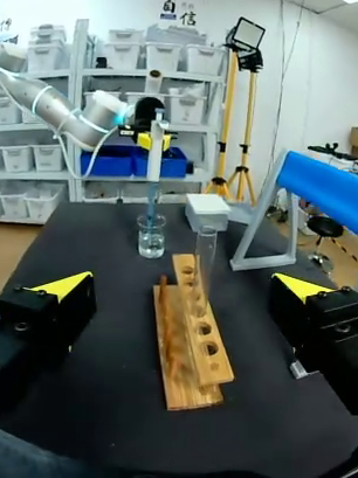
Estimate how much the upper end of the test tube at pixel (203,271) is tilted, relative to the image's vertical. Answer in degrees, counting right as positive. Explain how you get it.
Ends: upper (207,226); lower (199,316)
Result: 5
